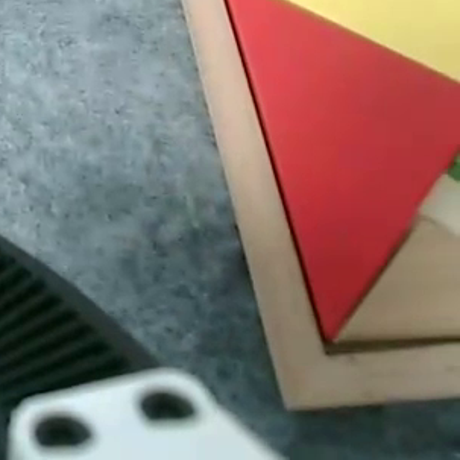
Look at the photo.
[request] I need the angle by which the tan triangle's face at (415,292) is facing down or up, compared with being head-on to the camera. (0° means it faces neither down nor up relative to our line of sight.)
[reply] 8 degrees up
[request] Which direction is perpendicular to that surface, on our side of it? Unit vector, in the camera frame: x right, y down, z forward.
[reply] [-0.01, -0.19, -0.98]
